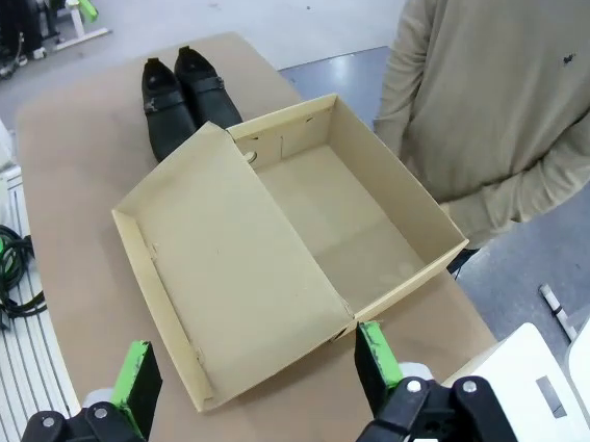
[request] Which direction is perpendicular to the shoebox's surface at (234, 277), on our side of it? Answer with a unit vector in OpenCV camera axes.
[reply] [-0.39, -0.21, -0.90]
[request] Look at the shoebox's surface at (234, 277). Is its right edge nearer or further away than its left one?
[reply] nearer
